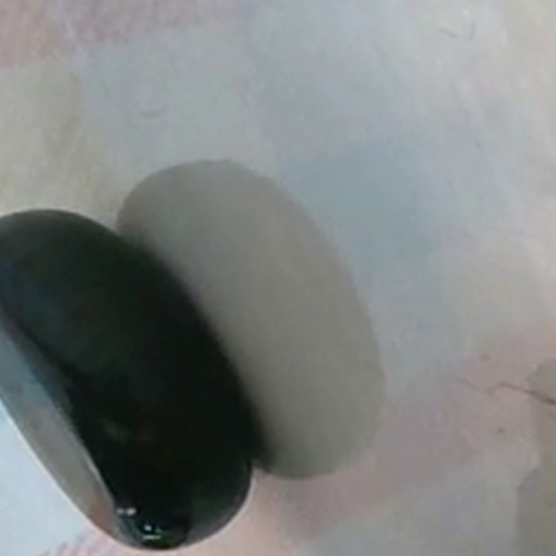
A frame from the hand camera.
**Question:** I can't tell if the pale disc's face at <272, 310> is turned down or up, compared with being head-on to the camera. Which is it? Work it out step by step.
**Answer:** Normal (right, down, forward): (-0.86, 0.39, -0.33)
Result: down

